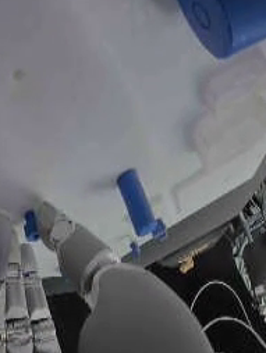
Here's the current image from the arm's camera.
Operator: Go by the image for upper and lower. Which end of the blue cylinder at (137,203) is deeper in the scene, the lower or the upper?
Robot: The upper end.
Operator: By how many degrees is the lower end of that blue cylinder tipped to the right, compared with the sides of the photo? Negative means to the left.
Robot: 21
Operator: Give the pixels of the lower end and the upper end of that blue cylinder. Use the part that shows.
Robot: (148,234) and (124,172)
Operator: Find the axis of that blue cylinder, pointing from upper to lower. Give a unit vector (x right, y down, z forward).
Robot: x=0.40, y=0.77, z=-0.49
